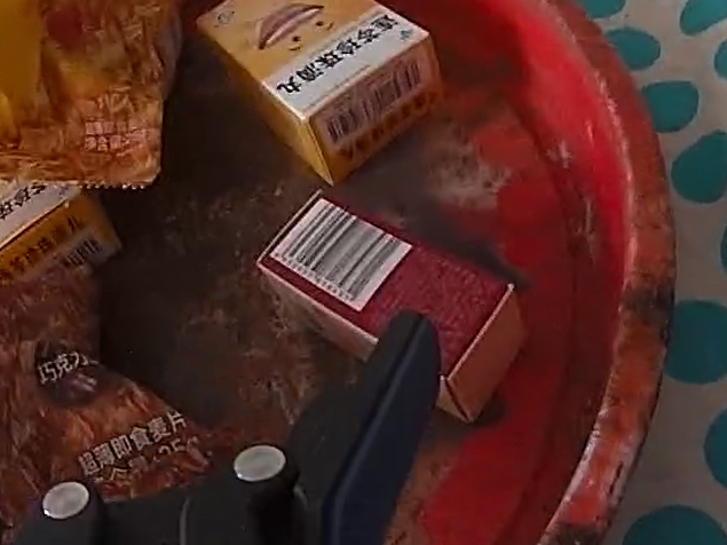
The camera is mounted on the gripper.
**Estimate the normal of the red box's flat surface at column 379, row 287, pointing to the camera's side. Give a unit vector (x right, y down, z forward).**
[-0.28, -0.53, -0.80]

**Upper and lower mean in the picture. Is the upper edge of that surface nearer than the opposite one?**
No.

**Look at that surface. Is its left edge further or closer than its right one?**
Further.

